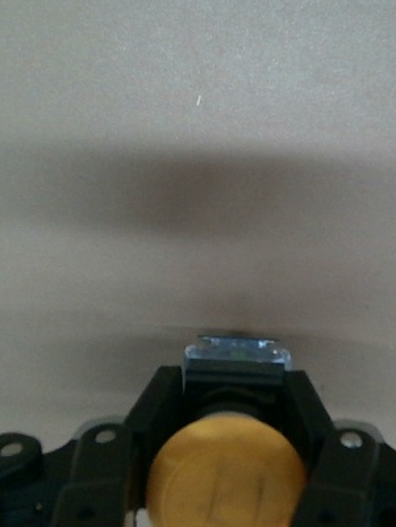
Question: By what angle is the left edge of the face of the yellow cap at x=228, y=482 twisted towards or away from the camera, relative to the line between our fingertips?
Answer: 4° towards the camera

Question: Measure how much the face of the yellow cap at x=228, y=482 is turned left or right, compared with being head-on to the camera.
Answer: 0°

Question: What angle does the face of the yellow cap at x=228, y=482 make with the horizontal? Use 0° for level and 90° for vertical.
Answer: 19°

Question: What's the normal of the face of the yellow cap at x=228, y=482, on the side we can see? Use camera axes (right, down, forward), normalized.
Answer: x=-0.06, y=-0.05, z=-1.00

